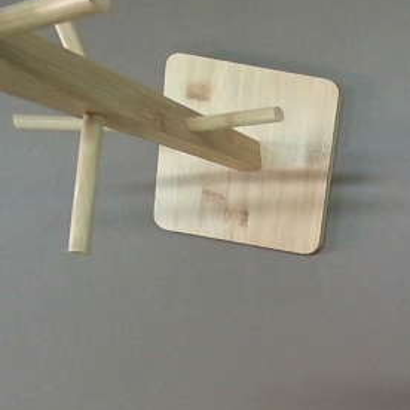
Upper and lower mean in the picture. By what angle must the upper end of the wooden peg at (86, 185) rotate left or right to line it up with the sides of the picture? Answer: Turn it 6° left.
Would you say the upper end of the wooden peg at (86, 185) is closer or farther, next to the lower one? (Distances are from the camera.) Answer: Farther.
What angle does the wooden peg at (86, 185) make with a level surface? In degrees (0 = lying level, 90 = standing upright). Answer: 16°.
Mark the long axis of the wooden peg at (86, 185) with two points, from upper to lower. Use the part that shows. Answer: (93, 113) and (78, 253)
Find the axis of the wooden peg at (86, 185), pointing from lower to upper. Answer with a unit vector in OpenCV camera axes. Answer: (0.12, -0.94, 0.32)
